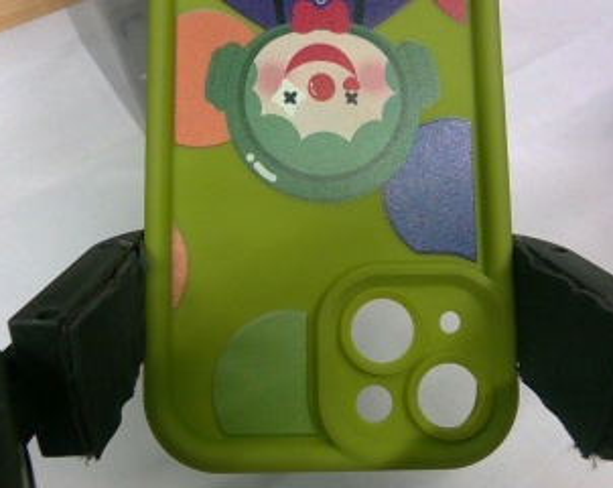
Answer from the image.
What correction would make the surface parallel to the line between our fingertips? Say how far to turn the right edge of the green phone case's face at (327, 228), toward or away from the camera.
0 degrees
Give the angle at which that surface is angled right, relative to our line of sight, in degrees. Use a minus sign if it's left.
5
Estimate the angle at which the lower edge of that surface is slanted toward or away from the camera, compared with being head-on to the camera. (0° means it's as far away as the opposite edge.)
toward the camera by 7 degrees
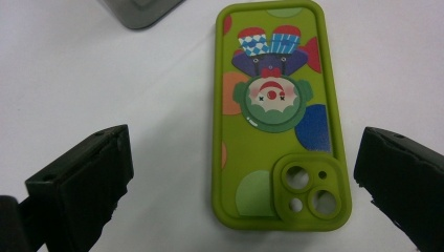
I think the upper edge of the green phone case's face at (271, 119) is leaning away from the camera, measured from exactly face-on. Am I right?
yes
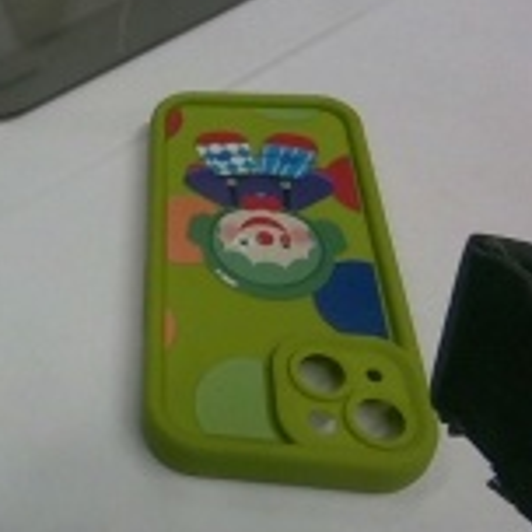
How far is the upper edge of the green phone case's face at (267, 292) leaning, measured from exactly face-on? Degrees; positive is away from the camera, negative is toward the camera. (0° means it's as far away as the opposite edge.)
39
